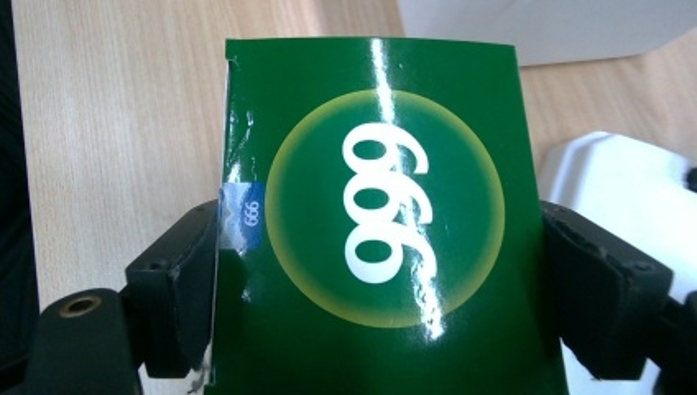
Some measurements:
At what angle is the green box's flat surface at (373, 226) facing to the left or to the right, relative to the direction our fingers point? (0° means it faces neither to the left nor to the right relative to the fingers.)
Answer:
3° right
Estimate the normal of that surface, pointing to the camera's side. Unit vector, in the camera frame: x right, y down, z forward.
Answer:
x=0.05, y=-0.18, z=-0.98
